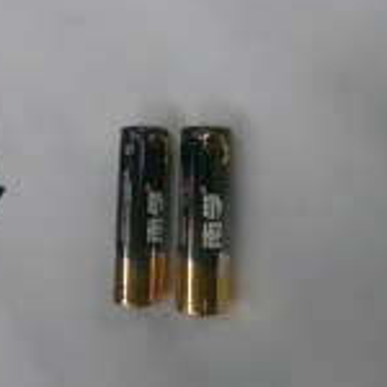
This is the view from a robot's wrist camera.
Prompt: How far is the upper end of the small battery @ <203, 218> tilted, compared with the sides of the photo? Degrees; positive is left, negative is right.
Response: -2

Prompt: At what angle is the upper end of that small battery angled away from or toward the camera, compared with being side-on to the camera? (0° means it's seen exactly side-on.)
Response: toward the camera by 7°

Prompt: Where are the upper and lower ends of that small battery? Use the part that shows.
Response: <207, 127> and <199, 316>

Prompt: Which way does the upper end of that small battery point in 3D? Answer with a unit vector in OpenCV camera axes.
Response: x=0.04, y=-1.00, z=-0.07

